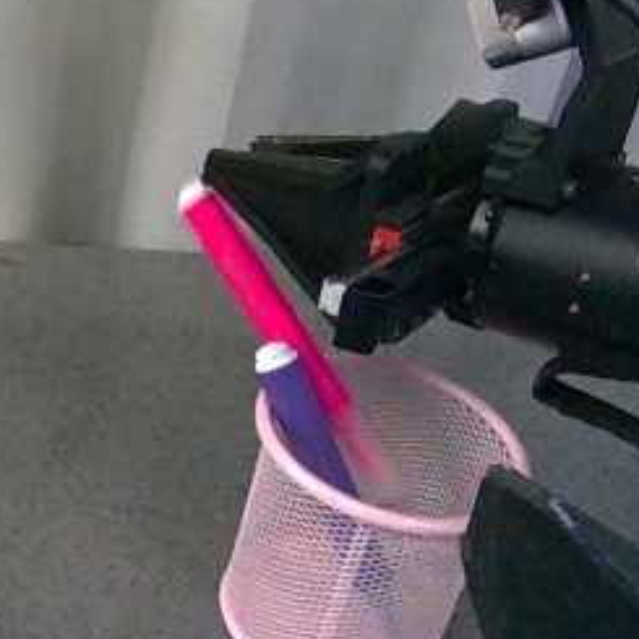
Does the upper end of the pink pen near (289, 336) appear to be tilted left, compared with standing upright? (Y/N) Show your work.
Ends: upper (186, 185); lower (399, 497)
Axis, lower to upper (right, down, forward): x=-0.38, y=-0.62, z=-0.69
Up: x=0.21, y=-0.84, z=-0.50
Result: Y
